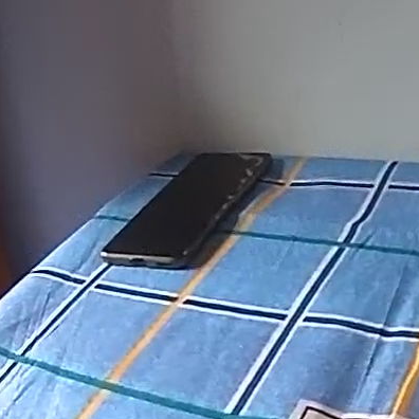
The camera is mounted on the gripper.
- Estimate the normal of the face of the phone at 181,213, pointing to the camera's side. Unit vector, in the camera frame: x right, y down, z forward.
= x=-0.23, y=-0.87, z=-0.44
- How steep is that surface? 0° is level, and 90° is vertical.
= 1°
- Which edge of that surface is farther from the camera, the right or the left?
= left
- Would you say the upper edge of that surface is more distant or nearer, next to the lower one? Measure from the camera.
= more distant
